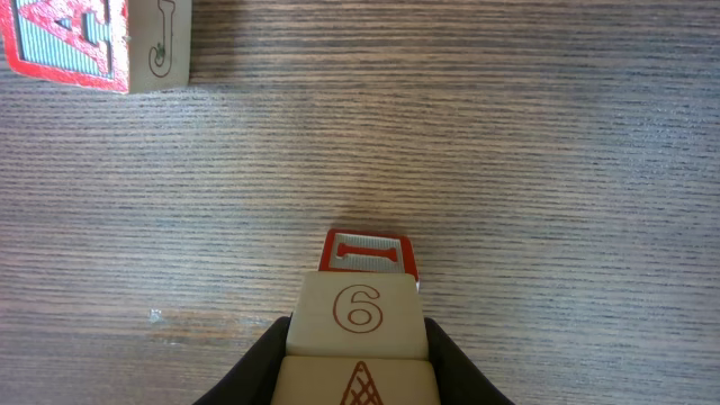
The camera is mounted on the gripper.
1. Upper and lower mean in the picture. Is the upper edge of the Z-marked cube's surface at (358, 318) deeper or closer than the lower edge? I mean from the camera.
deeper
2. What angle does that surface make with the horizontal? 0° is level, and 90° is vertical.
83°
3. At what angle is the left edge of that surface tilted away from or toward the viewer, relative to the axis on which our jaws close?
3° toward the viewer
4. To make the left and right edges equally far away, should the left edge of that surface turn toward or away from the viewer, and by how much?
turn it 4° away from the viewer
